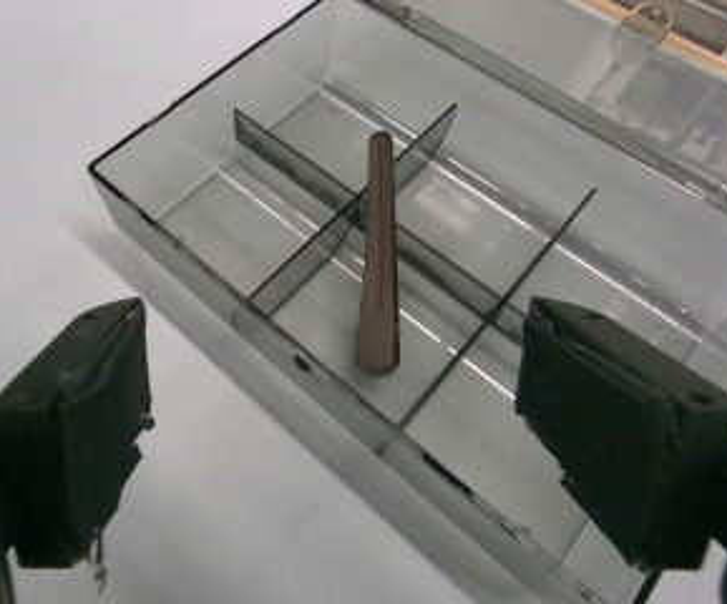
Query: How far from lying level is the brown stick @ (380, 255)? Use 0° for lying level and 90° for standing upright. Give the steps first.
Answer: Ends: lower (378, 373); upper (382, 132)
Axis, upper to lower (right, down, forward): x=-0.03, y=0.96, z=-0.29
Up: x=0.13, y=-0.43, z=-0.89
Result: 9°
